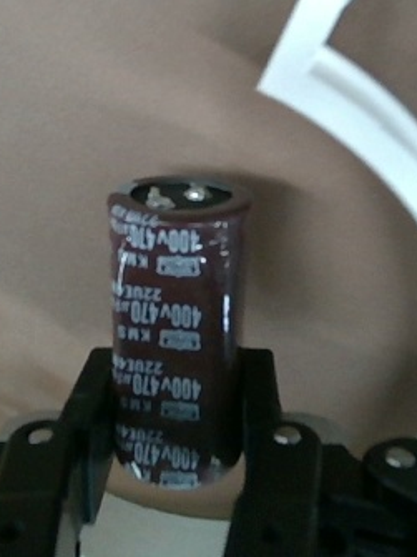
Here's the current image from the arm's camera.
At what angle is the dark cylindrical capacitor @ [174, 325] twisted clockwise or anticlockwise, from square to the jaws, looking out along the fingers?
Clockwise by 3°
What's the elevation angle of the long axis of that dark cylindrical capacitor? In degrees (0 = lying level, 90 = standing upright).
11°
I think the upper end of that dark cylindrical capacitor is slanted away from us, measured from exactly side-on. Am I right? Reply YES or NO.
NO
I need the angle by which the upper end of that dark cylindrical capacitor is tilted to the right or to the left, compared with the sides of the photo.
Right by 1°
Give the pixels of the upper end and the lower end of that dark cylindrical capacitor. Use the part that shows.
[176, 178] and [172, 488]
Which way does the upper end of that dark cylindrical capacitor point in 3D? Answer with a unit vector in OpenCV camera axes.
x=0.02, y=-0.94, z=-0.35
